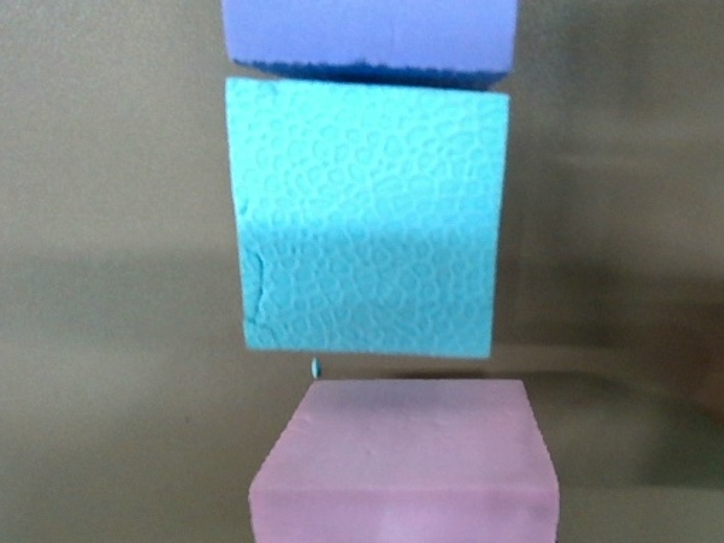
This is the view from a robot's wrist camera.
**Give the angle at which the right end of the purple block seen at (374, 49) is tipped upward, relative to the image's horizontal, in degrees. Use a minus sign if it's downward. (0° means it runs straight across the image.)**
-1

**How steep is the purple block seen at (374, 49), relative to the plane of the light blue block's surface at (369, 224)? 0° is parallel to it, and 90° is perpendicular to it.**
2 degrees

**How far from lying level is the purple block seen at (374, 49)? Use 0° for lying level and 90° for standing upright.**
2 degrees

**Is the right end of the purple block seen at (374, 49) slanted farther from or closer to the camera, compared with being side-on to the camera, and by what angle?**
5 degrees closer to the camera

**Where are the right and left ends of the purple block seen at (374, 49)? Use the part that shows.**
(513, 52) and (227, 47)

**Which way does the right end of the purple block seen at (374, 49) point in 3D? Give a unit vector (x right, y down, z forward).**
x=0.99, y=-0.01, z=-0.11

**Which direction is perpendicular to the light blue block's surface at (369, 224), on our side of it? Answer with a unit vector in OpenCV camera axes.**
x=-0.13, y=0.21, z=-0.97

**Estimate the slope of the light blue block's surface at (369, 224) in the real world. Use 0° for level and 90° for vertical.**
2 degrees

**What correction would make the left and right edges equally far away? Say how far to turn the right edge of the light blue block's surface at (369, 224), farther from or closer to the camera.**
turn it 7 degrees farther from the camera

